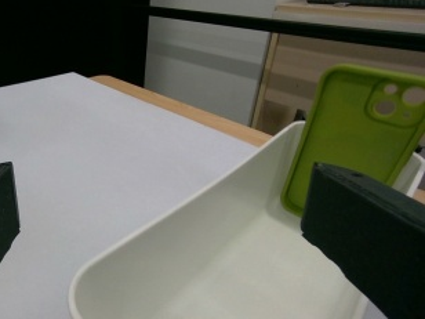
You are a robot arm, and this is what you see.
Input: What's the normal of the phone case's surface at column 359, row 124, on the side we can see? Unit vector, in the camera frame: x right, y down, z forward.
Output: [-0.54, 0.31, -0.78]
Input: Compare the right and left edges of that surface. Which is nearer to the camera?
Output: The right edge
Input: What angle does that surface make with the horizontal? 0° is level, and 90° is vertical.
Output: 88°
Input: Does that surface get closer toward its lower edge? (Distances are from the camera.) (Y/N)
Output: N
